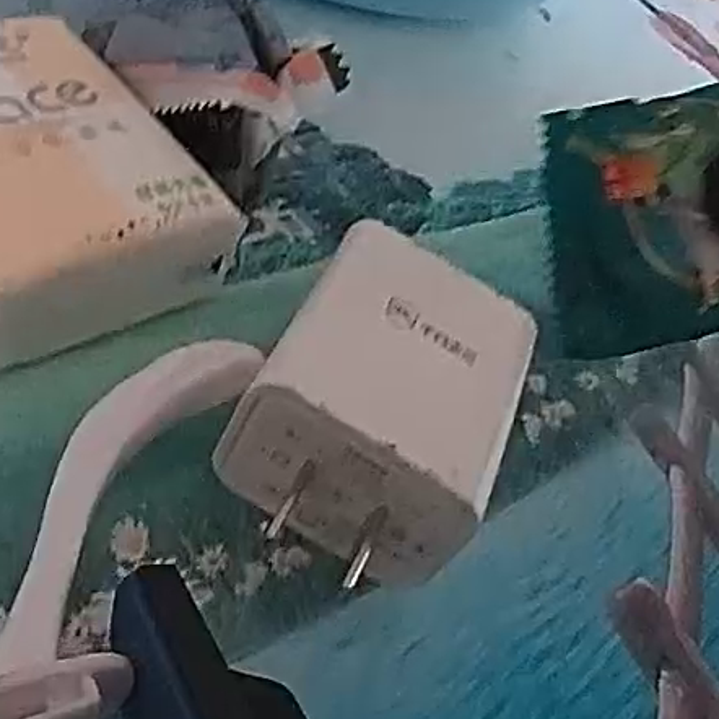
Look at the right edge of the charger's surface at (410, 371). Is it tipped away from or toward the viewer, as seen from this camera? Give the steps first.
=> Normal (right, down, forward): x=0.39, y=-0.61, z=-0.69
Result: away
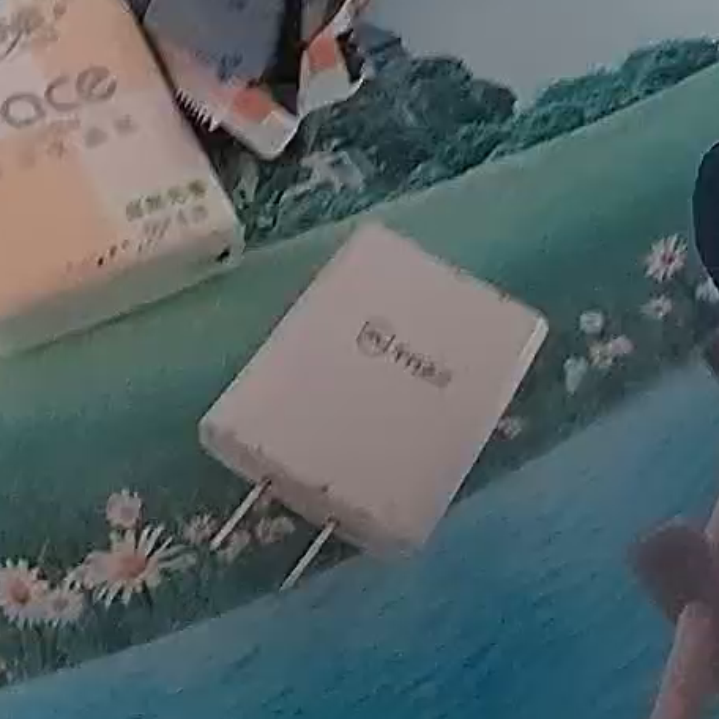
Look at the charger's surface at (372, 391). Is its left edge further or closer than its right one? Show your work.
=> Normal (right, down, forward): x=0.14, y=-0.30, z=-0.95
Result: closer
